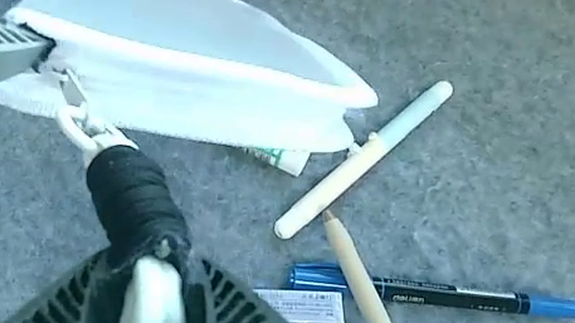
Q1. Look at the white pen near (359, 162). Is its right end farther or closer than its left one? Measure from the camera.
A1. Farther

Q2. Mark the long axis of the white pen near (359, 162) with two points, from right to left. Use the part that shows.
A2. (449, 83) and (277, 235)

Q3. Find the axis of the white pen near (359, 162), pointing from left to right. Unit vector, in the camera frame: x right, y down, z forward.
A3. (0.68, -0.58, 0.45)

